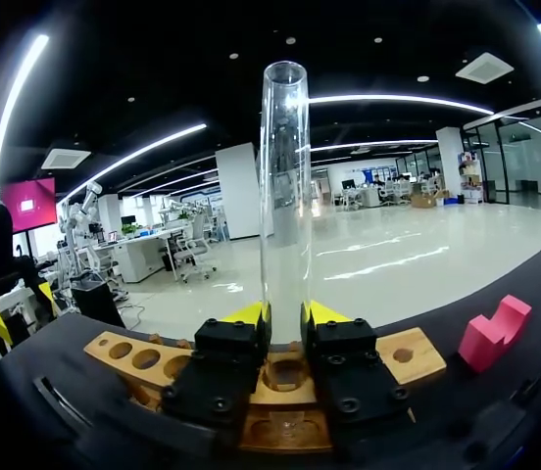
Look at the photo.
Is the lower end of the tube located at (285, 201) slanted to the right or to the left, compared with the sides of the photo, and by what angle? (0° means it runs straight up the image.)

To the left by 1 degree.

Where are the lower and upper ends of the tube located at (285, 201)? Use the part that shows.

(285, 343) and (288, 62)

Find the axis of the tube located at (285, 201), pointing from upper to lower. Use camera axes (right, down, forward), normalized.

(0.00, 1.00, 0.06)

